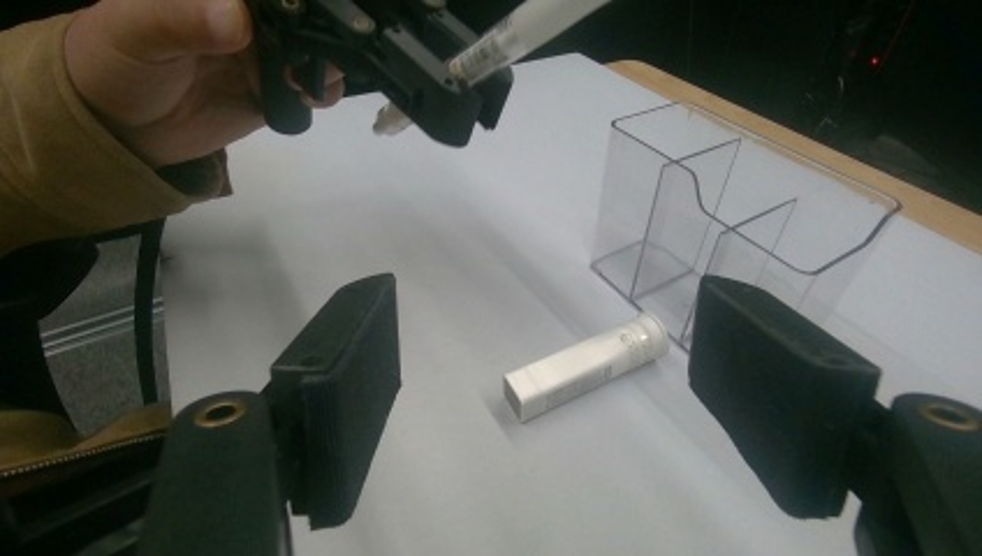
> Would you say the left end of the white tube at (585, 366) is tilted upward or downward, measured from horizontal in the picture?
Downward
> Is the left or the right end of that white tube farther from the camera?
The right end
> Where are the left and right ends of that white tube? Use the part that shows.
(507, 400) and (666, 331)
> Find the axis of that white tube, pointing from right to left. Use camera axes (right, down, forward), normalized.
[-0.90, 0.32, -0.30]
